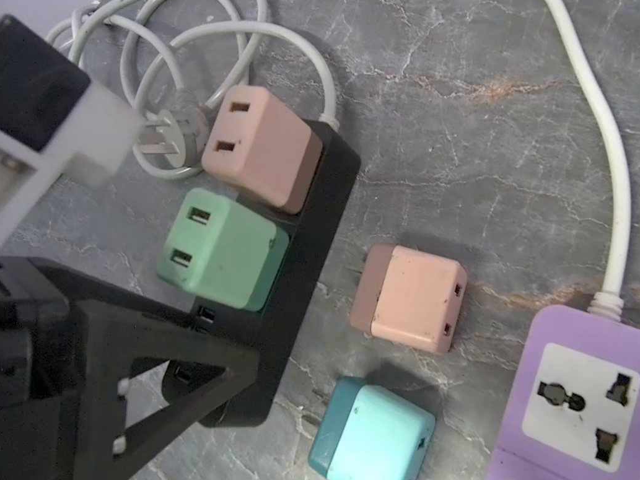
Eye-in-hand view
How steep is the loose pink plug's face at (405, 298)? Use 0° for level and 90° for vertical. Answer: 2°
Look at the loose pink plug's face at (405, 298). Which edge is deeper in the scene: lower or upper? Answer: the upper edge
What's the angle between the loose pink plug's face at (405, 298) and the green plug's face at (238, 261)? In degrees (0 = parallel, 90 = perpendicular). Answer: 80°
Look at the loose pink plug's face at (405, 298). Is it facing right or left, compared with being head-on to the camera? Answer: left
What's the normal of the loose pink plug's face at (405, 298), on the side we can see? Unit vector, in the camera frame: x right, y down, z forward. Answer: [-0.50, -0.31, -0.81]
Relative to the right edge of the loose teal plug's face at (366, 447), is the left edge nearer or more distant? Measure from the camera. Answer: more distant
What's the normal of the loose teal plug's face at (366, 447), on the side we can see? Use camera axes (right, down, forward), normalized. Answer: [-0.49, -0.32, -0.81]
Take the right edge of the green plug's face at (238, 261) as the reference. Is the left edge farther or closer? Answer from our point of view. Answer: closer
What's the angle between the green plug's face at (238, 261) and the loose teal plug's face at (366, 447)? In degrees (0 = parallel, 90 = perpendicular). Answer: 79°
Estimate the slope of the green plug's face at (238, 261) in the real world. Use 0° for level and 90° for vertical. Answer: 82°
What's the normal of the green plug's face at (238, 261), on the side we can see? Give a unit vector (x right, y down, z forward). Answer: [0.66, 0.23, -0.71]
